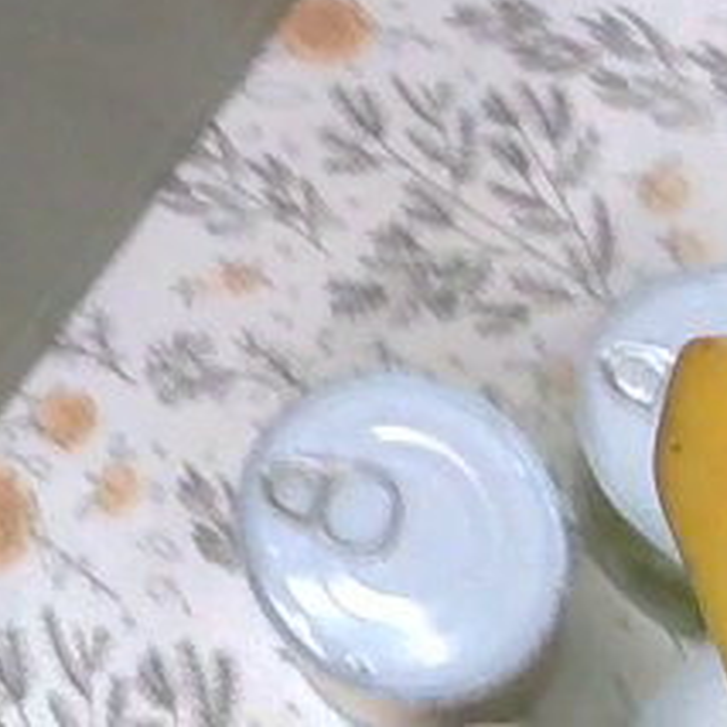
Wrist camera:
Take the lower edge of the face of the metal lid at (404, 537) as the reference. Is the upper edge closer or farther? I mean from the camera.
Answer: Farther
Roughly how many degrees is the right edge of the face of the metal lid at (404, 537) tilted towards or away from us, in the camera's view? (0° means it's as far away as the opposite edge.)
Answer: Towards us by 5°
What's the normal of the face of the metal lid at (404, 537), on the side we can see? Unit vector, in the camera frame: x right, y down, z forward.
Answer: (-0.11, -0.36, -0.92)
